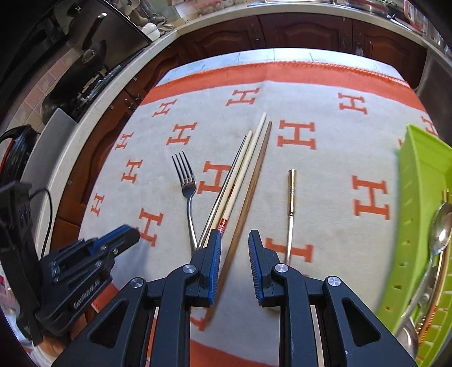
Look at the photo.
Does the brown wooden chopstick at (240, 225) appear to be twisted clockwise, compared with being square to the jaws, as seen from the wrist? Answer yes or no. Yes
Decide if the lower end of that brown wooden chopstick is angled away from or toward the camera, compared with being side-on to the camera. Toward
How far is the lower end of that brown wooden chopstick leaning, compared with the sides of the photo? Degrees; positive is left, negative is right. 17
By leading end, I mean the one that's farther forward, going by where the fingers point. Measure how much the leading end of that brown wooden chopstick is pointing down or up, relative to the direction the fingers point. Up by 58°
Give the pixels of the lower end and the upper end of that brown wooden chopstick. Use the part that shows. (206, 327) and (270, 121)
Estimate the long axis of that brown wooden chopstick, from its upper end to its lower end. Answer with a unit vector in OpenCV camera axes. x=-0.32, y=0.89, z=-0.33
